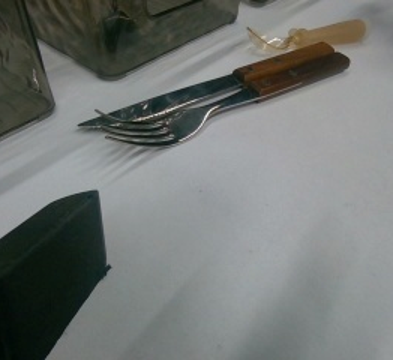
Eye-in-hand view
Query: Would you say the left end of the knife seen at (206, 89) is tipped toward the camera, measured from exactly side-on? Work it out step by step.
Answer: Ends: left (82, 132); right (333, 45)
Axis, right to left (right, down, forward): (-0.84, 0.41, -0.35)
Result: yep
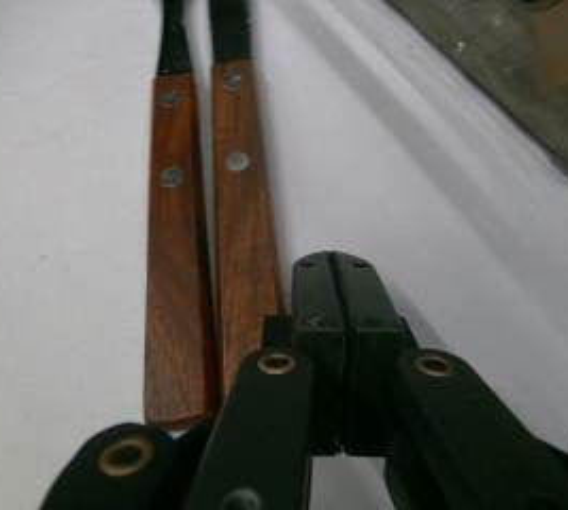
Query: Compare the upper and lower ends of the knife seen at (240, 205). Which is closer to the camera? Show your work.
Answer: Ends: lower (248, 392); upper (231, 1)
Axis, upper to lower (right, down, forward): (0.08, 0.91, -0.40)
Result: lower
